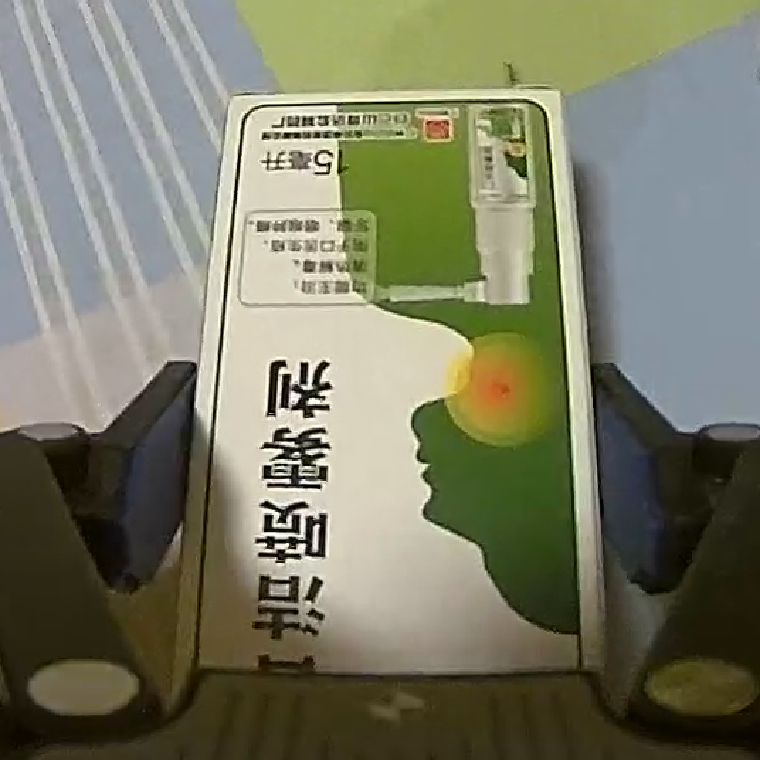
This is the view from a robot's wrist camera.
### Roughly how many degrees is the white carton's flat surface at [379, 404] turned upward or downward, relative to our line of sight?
upward by 20°

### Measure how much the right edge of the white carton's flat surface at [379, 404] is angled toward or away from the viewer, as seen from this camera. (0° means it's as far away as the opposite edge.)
toward the viewer by 4°

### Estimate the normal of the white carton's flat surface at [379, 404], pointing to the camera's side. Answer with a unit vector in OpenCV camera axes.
(-0.06, -0.36, -0.93)

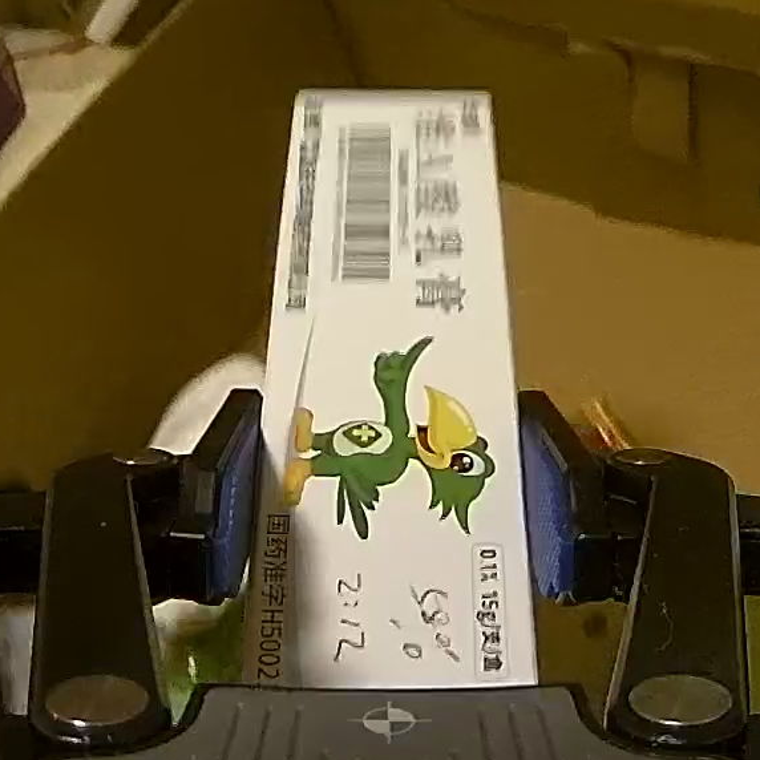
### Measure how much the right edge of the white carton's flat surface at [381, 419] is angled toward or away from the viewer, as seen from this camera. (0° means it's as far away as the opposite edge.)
toward the viewer by 1°

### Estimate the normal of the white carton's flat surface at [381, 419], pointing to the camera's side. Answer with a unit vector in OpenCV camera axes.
(-0.02, -0.52, -0.85)

